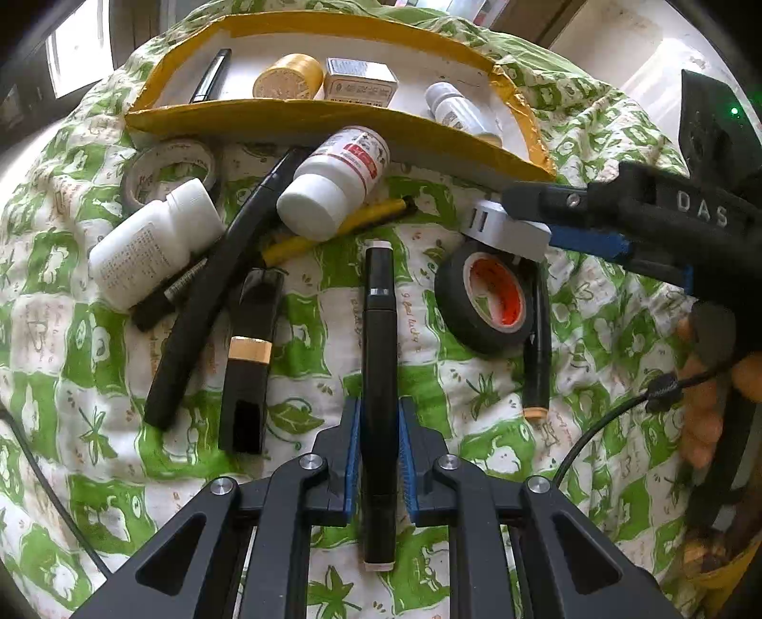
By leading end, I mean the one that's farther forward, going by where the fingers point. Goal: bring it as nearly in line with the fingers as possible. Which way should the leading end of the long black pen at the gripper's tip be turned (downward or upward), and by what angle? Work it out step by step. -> Ends: upper (379, 241); lower (379, 570)
Axis, lower to upper (right, down, forward): (0.00, -0.92, 0.40)
Fingers: (-0.03, -0.20, 0.98)
Result: turn it 55 degrees down
